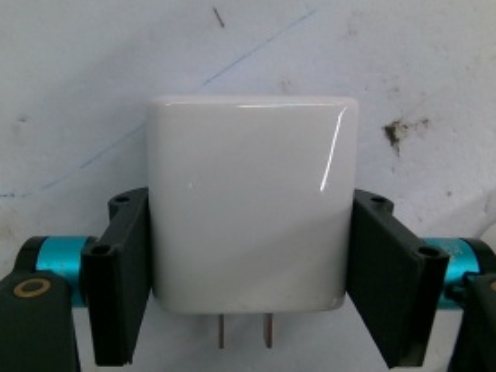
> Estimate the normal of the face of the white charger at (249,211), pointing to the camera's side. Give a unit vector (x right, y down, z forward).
x=0.10, y=0.13, z=-0.99
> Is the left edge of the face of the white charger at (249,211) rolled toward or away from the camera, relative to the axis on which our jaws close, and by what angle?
0°
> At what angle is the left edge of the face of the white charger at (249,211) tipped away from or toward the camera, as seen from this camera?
Toward the camera by 6°
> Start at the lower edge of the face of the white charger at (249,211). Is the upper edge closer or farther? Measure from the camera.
Closer
